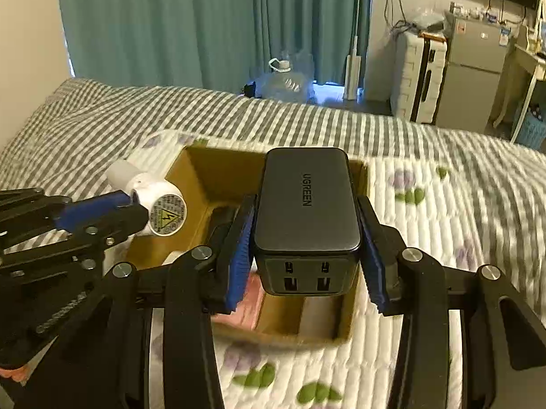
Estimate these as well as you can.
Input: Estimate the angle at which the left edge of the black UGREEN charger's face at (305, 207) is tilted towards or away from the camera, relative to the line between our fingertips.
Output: 0 degrees
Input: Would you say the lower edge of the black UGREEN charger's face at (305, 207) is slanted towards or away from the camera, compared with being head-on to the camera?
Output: towards the camera
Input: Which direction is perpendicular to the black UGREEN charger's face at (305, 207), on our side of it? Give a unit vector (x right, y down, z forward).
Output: [-0.07, -0.67, -0.74]
